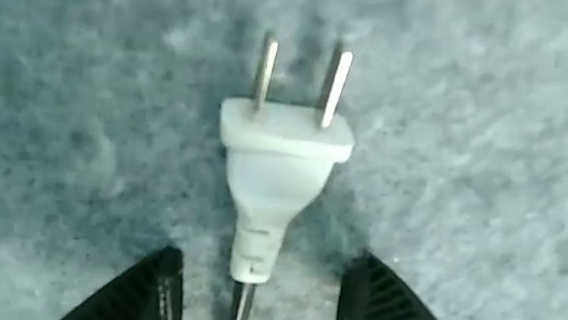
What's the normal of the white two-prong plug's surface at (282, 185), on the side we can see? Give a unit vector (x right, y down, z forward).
[0.12, 0.52, -0.85]

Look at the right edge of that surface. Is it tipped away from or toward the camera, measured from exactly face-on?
Away.

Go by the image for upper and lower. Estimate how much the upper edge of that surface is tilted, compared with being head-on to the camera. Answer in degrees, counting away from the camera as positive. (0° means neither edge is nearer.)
-34

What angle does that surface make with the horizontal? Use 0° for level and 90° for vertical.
3°.

